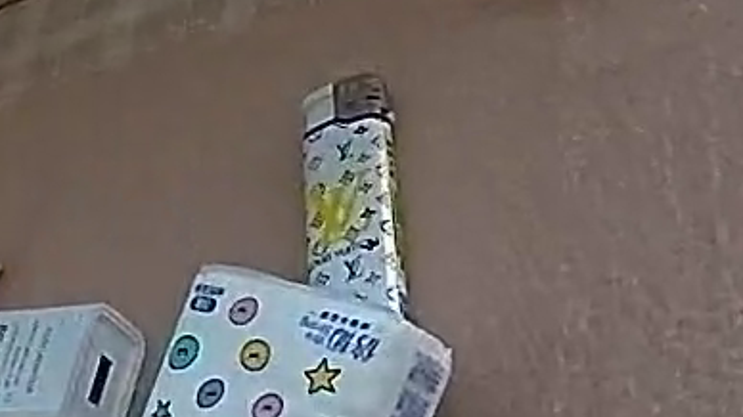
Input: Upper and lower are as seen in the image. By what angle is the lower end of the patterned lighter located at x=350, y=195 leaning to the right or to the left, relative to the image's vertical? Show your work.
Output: Ends: lower x=355, y=315; upper x=344, y=75
Result: Right by 2°
